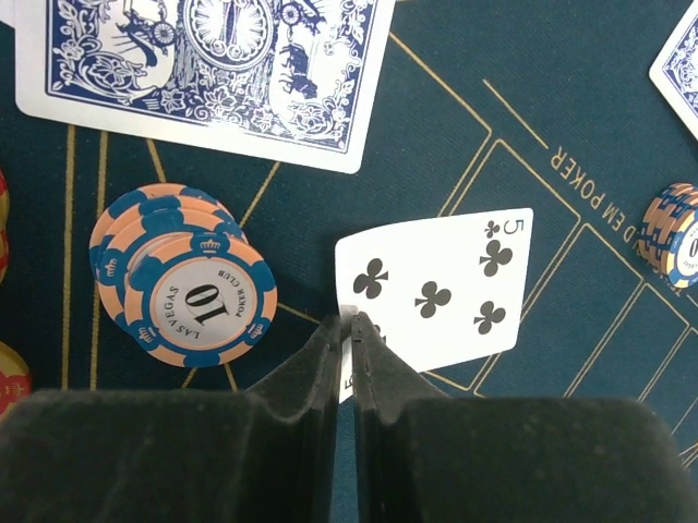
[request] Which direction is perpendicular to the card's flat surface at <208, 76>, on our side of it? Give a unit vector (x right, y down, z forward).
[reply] x=0.38, y=0.31, z=-0.87
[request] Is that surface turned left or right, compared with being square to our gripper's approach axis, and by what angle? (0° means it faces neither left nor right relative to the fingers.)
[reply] Right by 26 degrees.
